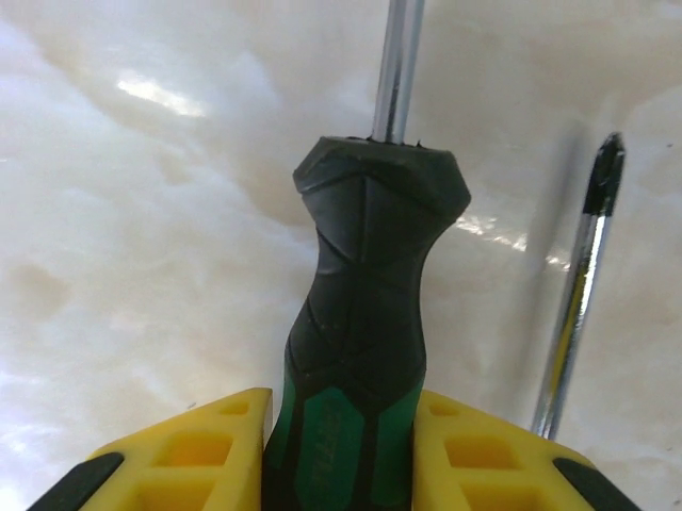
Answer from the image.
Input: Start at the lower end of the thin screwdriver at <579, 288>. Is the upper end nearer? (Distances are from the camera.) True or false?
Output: True.
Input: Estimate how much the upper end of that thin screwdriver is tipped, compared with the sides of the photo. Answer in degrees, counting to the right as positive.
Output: 13
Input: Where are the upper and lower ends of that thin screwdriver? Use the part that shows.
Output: <615, 133> and <543, 436>
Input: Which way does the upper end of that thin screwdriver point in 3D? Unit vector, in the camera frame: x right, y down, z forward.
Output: (-0.01, -0.93, -0.38)
